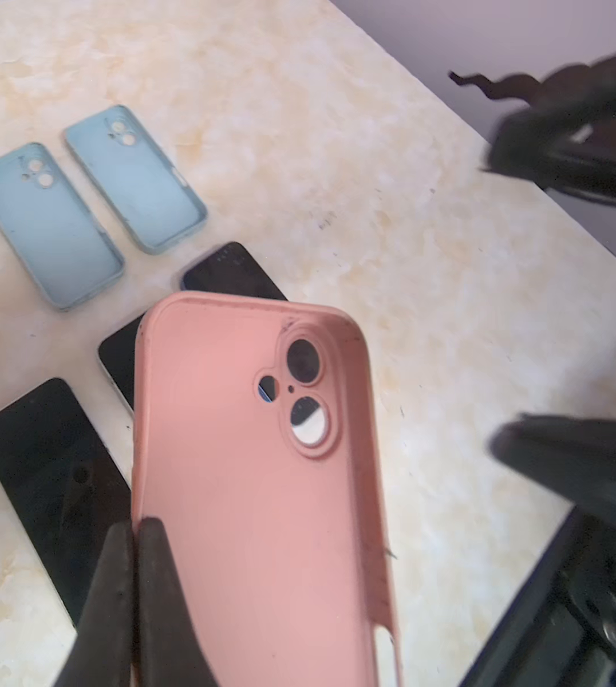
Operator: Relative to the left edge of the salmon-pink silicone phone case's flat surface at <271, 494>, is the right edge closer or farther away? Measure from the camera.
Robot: farther away
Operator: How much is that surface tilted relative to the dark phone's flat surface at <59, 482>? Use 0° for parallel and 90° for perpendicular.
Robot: 13°
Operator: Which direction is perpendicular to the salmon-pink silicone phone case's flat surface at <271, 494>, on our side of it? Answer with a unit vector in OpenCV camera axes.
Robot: x=0.67, y=-0.17, z=-0.72
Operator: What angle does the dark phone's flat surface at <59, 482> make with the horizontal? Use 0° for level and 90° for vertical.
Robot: 2°
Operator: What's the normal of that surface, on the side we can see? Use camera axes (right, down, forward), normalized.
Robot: x=0.52, y=-0.33, z=-0.79
